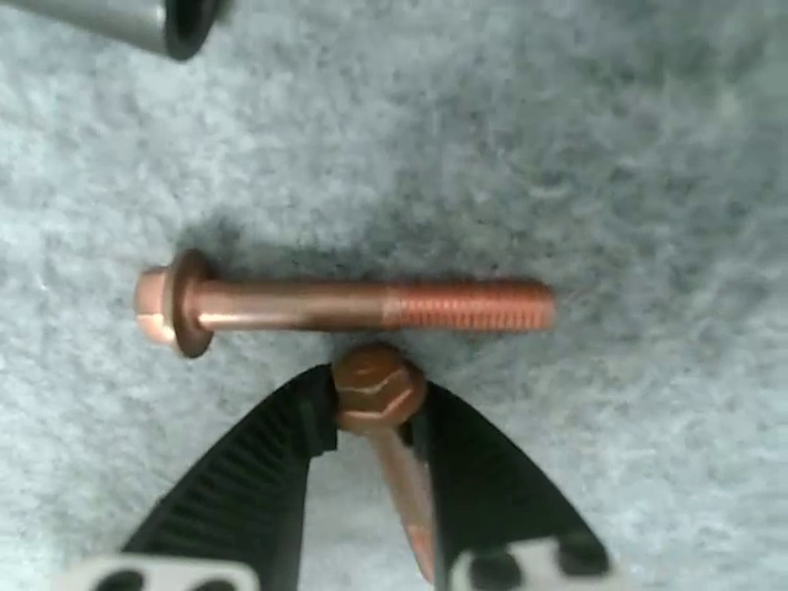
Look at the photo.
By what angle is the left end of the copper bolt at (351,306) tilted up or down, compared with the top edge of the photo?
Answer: 0 deg.
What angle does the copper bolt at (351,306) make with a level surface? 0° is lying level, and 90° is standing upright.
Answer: 5 deg.
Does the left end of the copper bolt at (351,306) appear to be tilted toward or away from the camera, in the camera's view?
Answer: Away.
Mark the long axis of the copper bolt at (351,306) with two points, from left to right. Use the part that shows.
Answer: (135,308) and (554,305)
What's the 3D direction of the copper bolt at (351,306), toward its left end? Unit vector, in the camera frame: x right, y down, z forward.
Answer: x=-1.00, y=0.01, z=0.07
